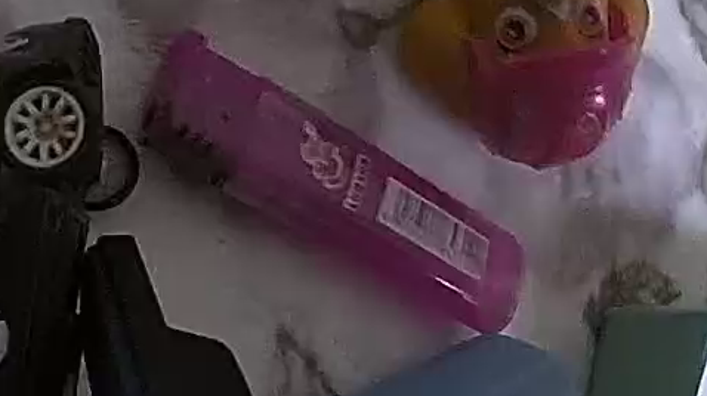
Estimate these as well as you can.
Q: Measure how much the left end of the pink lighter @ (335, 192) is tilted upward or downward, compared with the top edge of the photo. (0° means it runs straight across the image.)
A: upward by 32°
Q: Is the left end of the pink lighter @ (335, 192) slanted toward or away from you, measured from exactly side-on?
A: toward me
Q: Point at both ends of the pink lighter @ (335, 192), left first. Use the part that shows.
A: (149, 77) and (518, 308)
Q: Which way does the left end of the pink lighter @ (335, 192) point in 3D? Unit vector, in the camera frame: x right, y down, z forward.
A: (-0.74, -0.46, -0.49)
